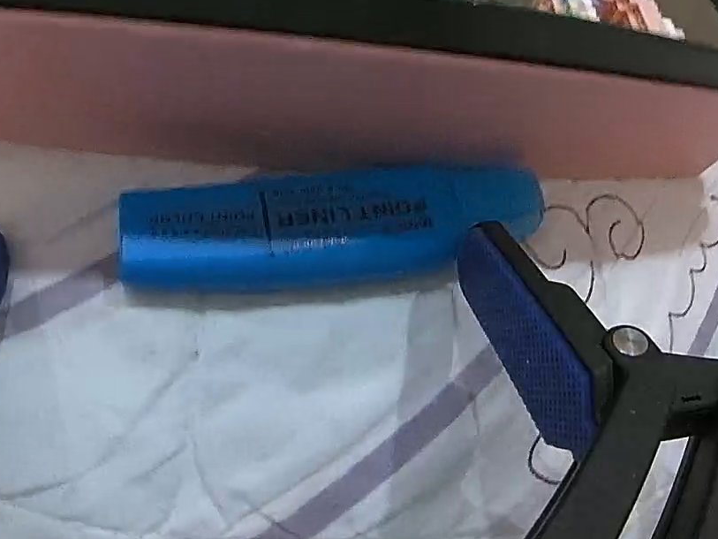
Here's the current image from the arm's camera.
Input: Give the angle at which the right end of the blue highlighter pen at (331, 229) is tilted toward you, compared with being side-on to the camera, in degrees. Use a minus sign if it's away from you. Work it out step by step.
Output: Ends: right (541, 189); left (117, 251)
Axis, left to right (right, down, forward): [0.92, -0.15, 0.35]
Result: -22
